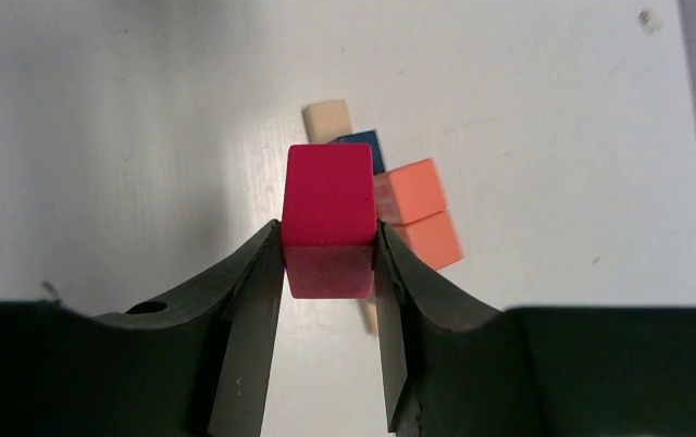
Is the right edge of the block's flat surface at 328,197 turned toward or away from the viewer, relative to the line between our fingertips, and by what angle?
0°.
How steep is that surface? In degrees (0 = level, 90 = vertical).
38°.
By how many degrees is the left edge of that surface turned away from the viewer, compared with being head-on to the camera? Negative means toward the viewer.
2
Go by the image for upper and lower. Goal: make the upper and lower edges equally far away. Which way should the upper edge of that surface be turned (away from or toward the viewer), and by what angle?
Turn it 36° toward the viewer.
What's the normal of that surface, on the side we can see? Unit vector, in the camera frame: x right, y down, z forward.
[0.00, -0.55, -0.84]
